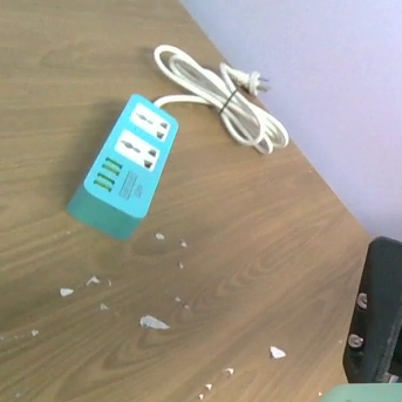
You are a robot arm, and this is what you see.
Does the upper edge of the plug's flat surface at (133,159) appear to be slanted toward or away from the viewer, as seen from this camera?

away

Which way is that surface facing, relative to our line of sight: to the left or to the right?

right

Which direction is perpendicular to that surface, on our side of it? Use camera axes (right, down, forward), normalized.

(0.52, -0.61, -0.59)

